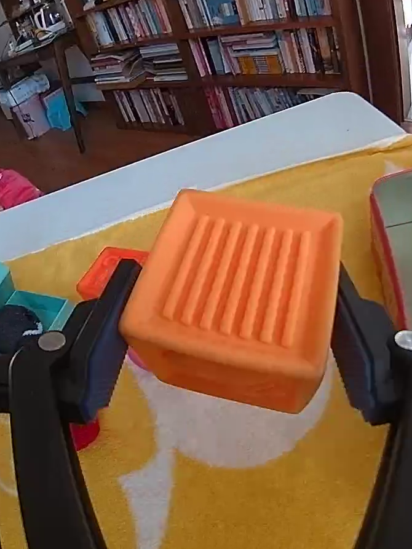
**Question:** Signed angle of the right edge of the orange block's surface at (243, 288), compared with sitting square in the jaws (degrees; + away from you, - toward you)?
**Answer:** -5

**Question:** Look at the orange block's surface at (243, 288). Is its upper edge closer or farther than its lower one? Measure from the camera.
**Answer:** Farther.

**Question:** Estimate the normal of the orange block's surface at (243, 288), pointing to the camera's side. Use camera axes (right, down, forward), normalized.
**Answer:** (-0.13, -0.53, -0.84)

